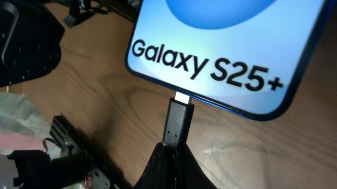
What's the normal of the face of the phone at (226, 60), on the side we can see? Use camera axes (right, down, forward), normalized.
(-0.45, 0.01, -0.89)
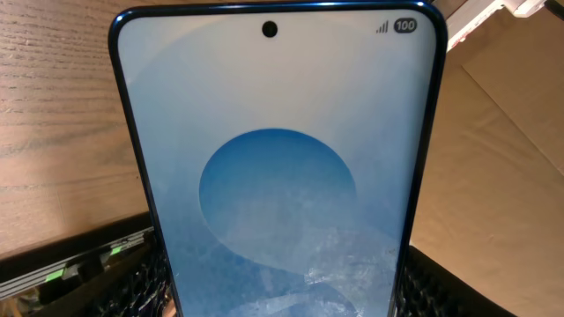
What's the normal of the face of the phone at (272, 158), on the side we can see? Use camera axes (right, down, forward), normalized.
(-0.06, 0.37, -0.93)
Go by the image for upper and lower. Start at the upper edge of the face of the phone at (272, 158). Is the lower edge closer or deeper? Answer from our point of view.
deeper
